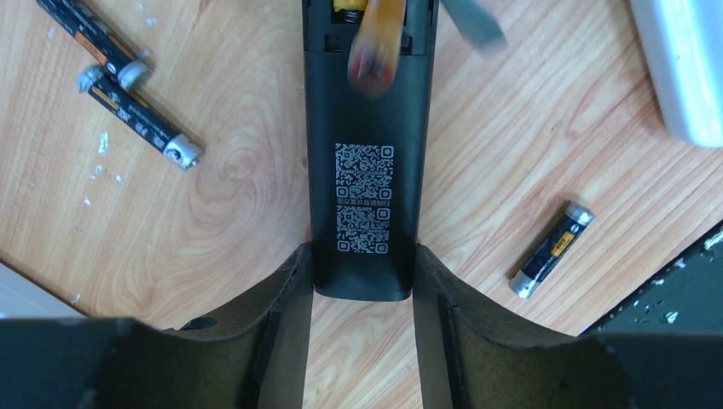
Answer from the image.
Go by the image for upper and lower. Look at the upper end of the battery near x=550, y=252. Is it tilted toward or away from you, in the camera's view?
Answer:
Toward me.
